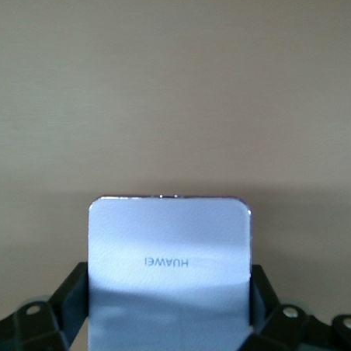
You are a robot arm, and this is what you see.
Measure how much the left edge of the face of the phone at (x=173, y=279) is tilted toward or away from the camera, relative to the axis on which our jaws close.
3 deg away
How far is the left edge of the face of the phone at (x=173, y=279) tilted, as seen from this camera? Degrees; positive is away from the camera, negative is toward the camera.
6
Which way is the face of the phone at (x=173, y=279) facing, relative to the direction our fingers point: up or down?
up
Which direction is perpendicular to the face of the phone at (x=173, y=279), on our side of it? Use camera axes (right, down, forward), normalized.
(-0.10, -0.02, -0.99)
